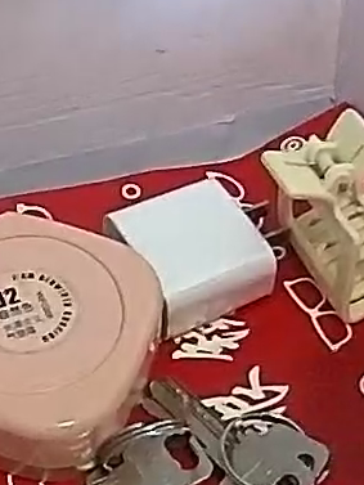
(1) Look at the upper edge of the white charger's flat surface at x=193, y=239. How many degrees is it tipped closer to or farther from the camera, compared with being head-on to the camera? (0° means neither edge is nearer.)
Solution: Farther by 44 degrees
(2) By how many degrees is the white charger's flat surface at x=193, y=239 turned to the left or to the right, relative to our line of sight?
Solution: Right by 2 degrees
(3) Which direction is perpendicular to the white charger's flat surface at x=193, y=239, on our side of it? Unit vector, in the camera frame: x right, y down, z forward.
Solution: [0.02, -0.69, -0.72]
